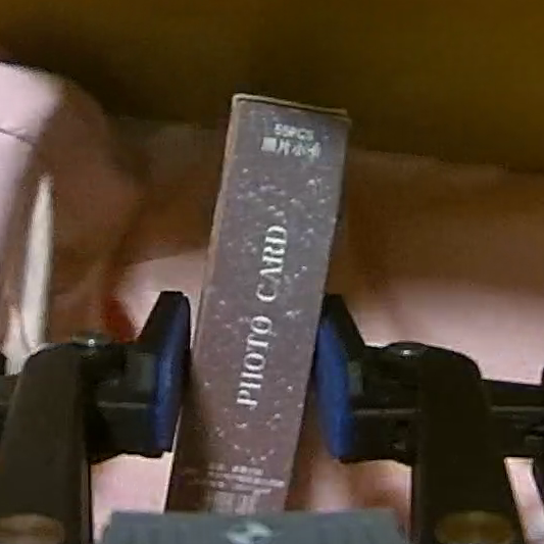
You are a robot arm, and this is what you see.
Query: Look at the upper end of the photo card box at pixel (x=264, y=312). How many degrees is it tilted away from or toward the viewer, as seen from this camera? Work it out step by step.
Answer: Ends: upper (x=295, y=101); lower (x=231, y=521)
Axis, lower to upper (right, down, forward): (0.15, -0.99, 0.07)
Result: away by 1 deg
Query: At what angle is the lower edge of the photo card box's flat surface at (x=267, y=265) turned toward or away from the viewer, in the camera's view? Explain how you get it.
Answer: Normal (right, down, forward): (0.03, -0.07, -1.00)
Result: toward by 5 deg
